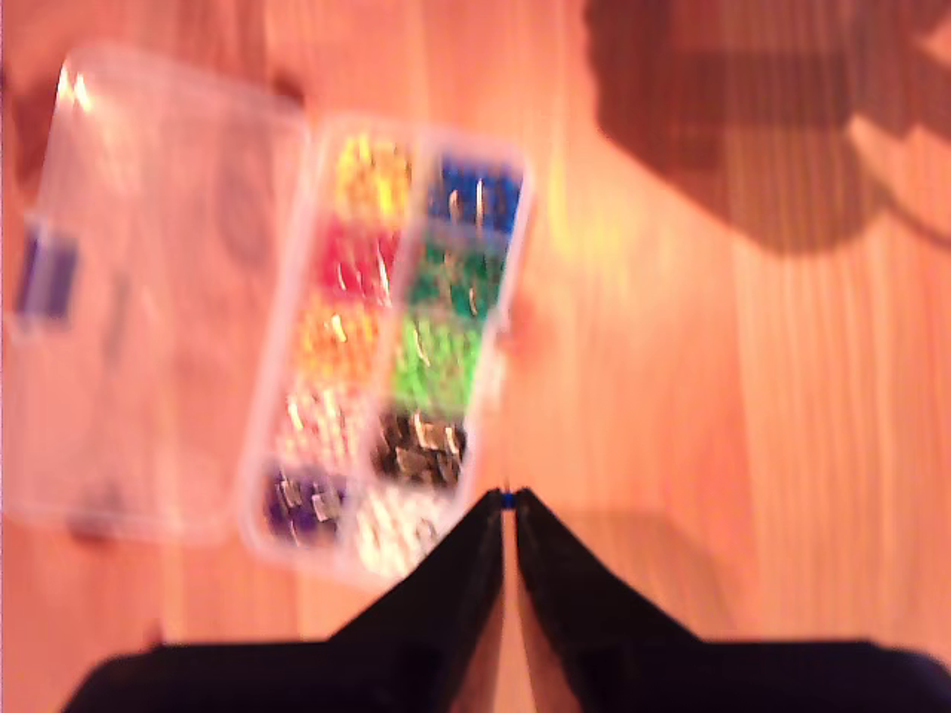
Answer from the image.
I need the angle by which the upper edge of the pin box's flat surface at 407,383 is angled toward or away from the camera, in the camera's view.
0 degrees
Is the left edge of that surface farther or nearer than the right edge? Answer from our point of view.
Farther
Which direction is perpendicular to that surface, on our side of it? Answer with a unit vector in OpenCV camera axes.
(-0.25, -0.04, -0.97)
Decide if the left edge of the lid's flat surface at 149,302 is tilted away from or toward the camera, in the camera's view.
Away
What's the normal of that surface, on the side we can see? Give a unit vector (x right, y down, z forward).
(-0.17, -0.02, -0.99)
